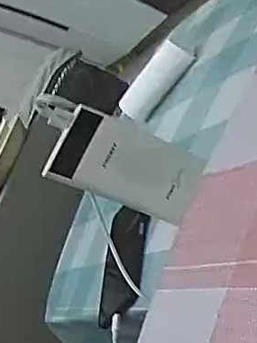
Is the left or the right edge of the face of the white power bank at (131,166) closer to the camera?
The left edge
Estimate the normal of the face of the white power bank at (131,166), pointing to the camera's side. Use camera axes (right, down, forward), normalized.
(0.29, 0.00, -0.96)
